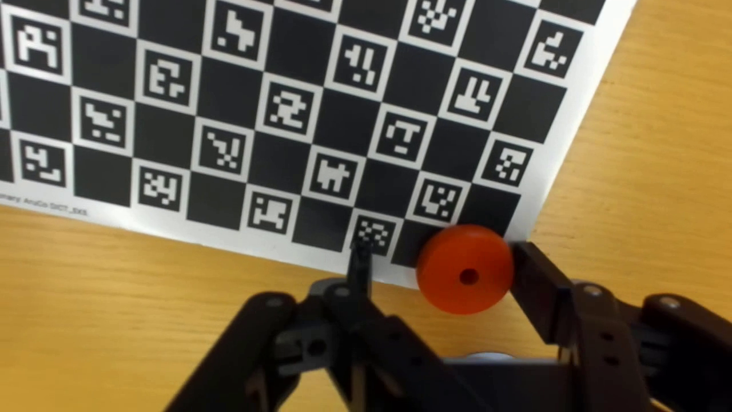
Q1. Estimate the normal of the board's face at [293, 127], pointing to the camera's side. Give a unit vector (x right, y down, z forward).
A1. (0.02, 0.40, -0.92)

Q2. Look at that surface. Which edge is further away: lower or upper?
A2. The lower edge

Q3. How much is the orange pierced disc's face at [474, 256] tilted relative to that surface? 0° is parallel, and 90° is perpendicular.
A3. 2°

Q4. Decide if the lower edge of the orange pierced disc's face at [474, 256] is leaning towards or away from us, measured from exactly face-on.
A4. Away from us

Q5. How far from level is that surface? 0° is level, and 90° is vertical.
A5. 3°

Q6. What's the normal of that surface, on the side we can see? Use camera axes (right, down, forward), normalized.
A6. (0.04, 0.36, -0.93)

